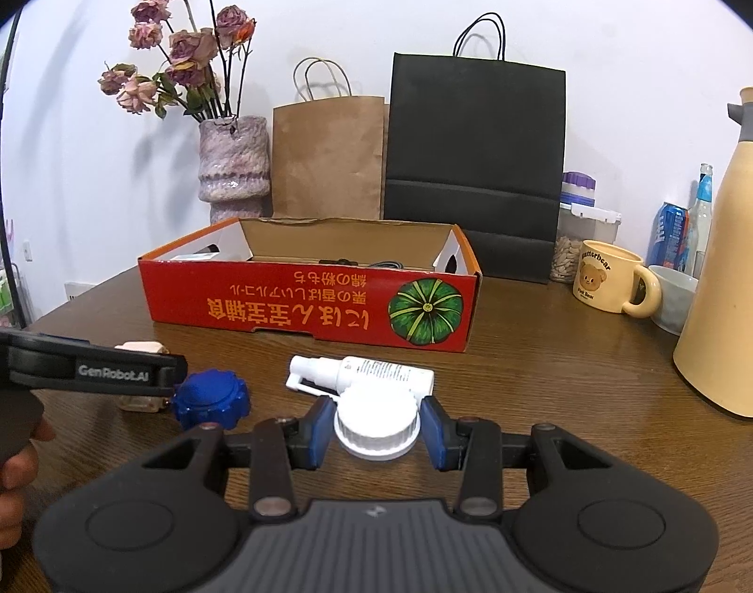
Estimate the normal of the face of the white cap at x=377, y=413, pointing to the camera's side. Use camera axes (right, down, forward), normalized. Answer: x=0.00, y=-0.86, z=-0.52
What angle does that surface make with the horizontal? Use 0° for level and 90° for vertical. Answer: 9 deg.
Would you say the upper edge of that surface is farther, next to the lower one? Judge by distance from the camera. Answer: Yes.
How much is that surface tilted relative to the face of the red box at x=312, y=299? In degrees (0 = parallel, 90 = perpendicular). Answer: 84 deg.
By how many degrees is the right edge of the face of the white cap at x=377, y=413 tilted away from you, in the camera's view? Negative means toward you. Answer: 0
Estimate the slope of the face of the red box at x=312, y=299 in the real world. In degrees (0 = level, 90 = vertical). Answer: 87 deg.
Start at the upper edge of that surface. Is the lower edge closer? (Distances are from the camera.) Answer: No.
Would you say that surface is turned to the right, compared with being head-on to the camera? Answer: No.
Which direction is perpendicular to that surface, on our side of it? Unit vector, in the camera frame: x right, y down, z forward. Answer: x=-0.13, y=0.43, z=-0.90
